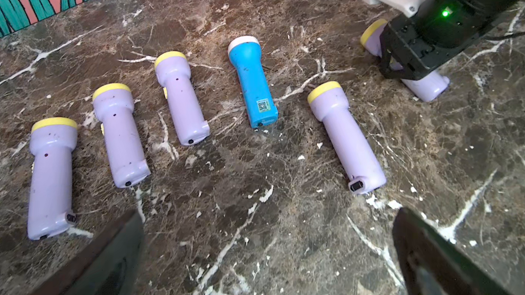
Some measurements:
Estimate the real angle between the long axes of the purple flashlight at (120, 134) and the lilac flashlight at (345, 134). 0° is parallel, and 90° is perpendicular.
8°
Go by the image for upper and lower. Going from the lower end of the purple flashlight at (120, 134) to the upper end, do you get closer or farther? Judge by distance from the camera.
Farther
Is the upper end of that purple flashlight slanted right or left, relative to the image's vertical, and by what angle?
14° left
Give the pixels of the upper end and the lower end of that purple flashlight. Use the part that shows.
(108, 84) and (133, 185)
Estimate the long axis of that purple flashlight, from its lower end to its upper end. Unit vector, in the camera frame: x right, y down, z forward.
(-0.47, -0.85, 0.24)
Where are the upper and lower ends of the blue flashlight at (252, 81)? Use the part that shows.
(239, 37) and (265, 125)
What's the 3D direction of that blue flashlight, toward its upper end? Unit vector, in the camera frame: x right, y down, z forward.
(-0.29, -0.93, 0.20)
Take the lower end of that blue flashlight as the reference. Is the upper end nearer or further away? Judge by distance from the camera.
Further away
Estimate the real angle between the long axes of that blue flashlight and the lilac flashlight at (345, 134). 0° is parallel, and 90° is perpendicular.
5°
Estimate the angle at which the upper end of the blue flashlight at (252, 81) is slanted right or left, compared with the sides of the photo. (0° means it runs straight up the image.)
17° left
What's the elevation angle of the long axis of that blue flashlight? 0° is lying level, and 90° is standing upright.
7°
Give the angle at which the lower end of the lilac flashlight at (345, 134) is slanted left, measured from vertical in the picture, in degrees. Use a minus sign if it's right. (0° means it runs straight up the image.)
-27
